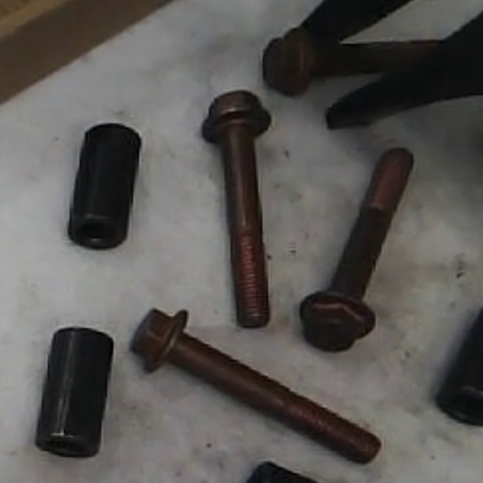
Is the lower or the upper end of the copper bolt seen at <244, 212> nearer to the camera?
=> Lower.
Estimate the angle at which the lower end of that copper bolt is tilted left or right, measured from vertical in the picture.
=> Right by 5 deg.
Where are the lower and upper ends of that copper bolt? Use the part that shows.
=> <253, 327> and <234, 91>
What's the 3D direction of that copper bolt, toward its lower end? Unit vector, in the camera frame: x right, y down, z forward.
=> [0.10, 0.87, -0.49]
